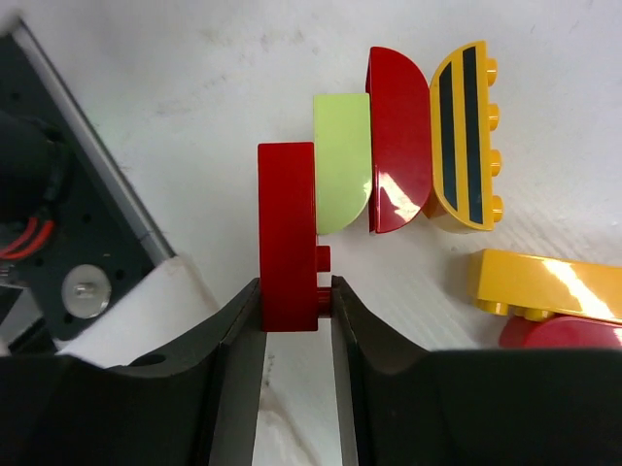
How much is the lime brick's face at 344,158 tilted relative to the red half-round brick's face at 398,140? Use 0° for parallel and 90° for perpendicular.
2 deg
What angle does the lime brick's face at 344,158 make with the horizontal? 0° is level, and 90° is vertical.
11 deg
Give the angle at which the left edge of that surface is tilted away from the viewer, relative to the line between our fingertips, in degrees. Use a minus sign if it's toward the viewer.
3
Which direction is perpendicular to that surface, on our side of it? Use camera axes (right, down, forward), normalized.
(-0.06, -0.04, -1.00)
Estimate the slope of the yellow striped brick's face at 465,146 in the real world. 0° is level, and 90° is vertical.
12 deg
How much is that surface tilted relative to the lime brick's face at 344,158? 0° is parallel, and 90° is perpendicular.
1 deg
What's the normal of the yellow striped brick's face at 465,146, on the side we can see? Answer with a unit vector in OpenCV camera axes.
(-0.05, -0.03, -1.00)
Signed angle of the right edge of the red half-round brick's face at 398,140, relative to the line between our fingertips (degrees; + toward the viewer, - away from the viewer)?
5
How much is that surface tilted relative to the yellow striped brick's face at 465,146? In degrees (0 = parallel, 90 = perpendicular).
3 deg
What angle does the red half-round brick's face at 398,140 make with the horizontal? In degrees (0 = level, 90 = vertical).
10 deg
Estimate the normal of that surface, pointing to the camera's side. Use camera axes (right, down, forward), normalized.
(-0.10, -0.04, -0.99)
